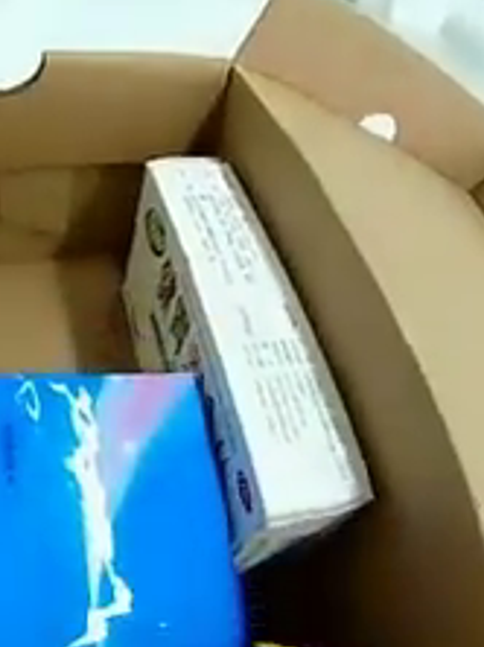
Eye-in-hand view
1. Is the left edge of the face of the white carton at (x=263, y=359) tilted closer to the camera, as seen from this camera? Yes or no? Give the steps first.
Normal (right, down, forward): [0.28, -0.63, -0.73]
Result: Yes.
